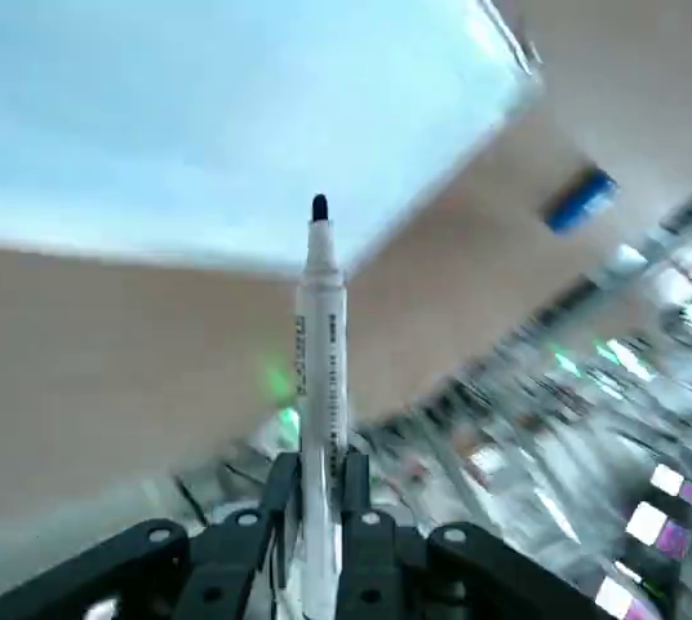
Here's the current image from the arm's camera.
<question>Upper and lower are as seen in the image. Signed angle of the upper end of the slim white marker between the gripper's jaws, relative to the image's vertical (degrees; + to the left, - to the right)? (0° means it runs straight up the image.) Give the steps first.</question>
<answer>Ends: upper x=321, y=195; lower x=321, y=619
Result: 0</answer>
